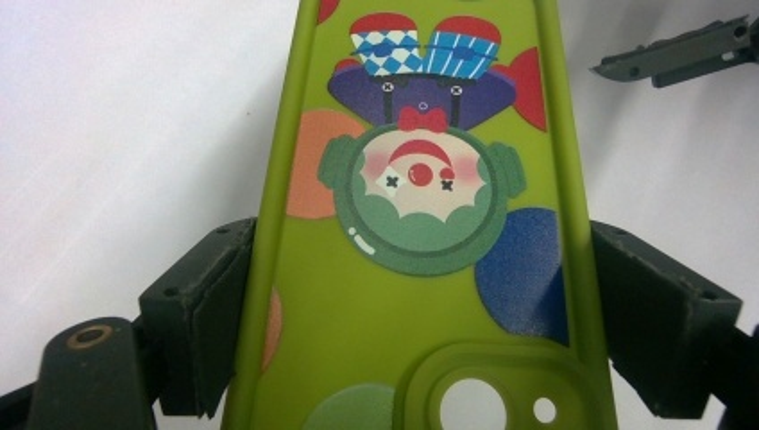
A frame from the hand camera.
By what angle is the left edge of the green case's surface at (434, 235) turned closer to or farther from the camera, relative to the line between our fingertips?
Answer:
1° farther
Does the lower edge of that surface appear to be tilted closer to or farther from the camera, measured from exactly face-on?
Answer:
Closer
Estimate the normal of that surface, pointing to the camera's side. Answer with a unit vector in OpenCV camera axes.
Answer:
x=-0.02, y=-0.29, z=-0.96
